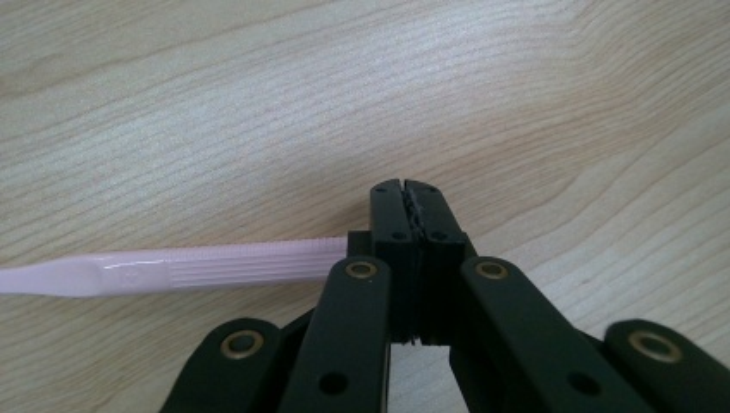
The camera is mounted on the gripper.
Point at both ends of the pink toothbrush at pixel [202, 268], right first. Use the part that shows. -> [346, 257] and [0, 283]
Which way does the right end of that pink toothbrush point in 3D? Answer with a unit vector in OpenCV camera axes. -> (0.99, -0.06, 0.12)
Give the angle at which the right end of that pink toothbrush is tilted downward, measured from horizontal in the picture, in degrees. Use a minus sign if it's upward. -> -4
